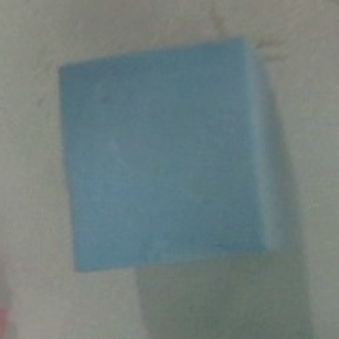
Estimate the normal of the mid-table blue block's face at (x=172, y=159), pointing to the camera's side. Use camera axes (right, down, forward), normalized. [-0.22, -0.09, -0.97]
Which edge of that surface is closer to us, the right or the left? The right edge.
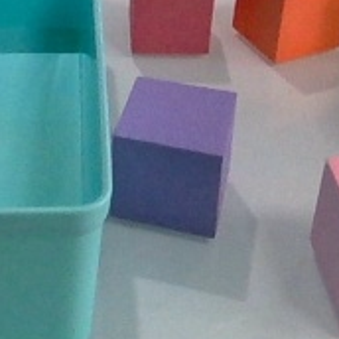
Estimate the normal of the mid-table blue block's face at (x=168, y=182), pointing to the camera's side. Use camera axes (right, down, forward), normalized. [-0.19, 0.67, -0.72]
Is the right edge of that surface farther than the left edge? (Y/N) N
